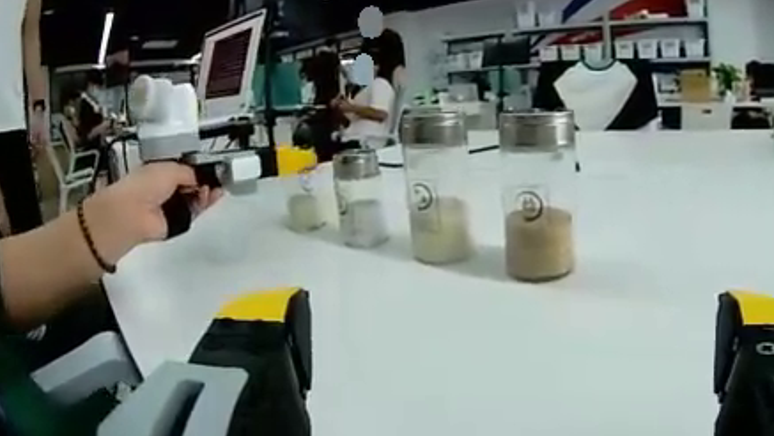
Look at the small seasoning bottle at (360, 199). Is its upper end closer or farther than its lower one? Closer
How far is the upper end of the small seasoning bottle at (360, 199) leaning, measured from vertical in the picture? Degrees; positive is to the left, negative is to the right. 8
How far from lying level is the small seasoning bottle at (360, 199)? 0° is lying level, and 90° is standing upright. 90°
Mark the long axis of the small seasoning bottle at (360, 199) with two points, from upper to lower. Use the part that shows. (354, 150) and (367, 247)
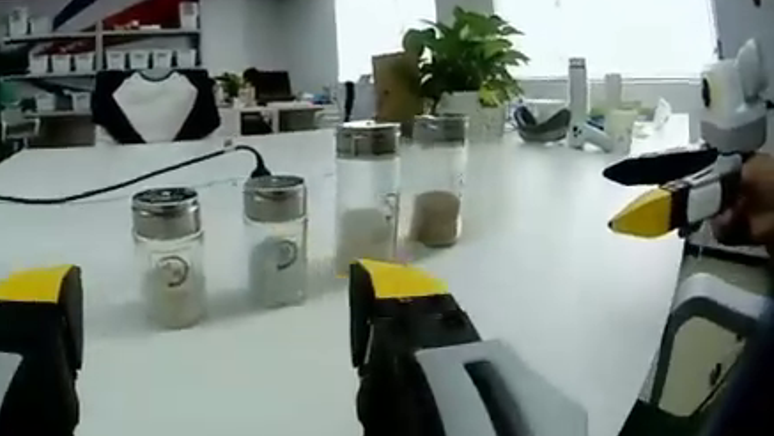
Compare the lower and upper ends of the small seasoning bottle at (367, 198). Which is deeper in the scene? Lower
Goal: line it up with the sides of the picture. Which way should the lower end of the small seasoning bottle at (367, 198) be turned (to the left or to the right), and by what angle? Turn it right by 1°
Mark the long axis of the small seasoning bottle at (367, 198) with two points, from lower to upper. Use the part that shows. (363, 274) and (367, 121)
